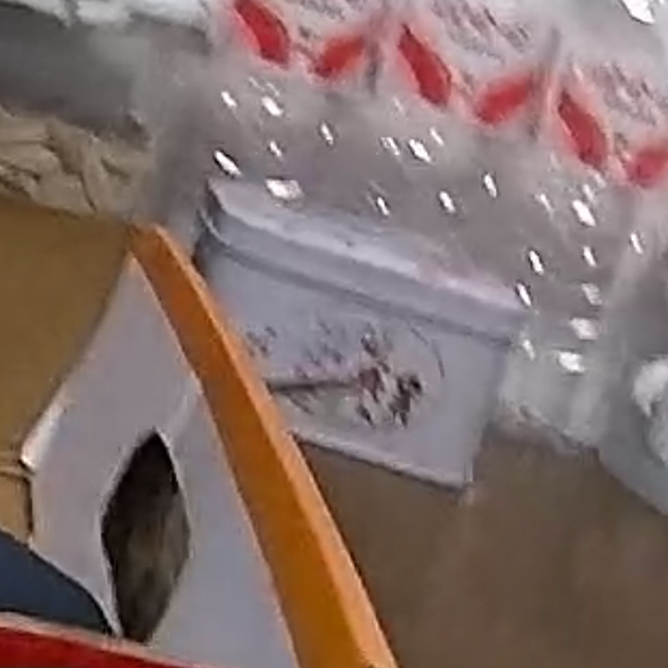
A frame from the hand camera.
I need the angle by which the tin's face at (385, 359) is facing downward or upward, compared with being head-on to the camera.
down by 14 degrees
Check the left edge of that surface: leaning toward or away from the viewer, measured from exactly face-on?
toward
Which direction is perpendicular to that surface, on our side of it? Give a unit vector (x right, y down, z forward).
x=0.21, y=0.22, z=-0.95
